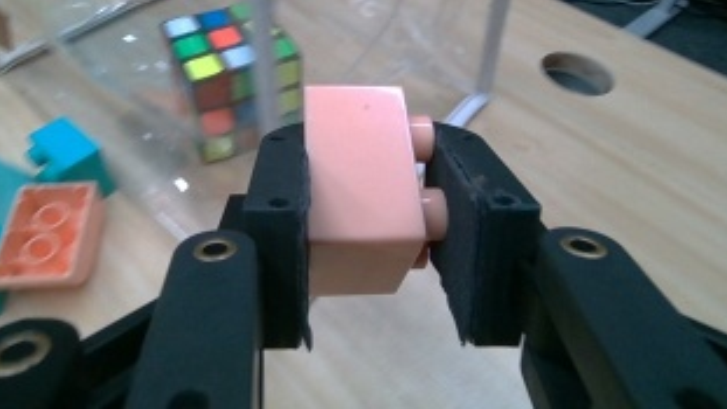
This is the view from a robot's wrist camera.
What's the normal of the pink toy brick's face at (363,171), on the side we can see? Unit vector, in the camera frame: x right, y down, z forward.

x=0.11, y=-0.45, z=-0.89

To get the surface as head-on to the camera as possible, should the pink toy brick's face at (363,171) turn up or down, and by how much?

turn it down by 31°

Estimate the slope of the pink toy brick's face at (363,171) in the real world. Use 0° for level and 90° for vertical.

11°

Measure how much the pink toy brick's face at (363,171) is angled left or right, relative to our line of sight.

right by 7°

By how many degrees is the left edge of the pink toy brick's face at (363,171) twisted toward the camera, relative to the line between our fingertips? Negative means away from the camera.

2

